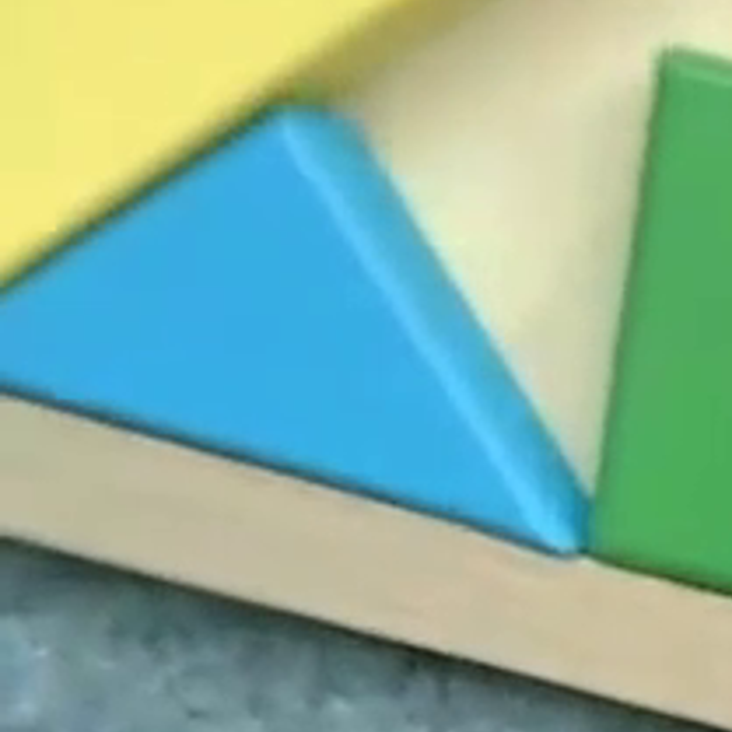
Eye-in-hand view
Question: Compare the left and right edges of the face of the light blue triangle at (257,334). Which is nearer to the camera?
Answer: right

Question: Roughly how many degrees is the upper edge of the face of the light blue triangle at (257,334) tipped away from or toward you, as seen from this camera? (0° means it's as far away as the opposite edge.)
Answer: 6° toward

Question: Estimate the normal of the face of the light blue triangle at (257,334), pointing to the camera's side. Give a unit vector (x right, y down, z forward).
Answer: (-0.46, 0.09, -0.88)

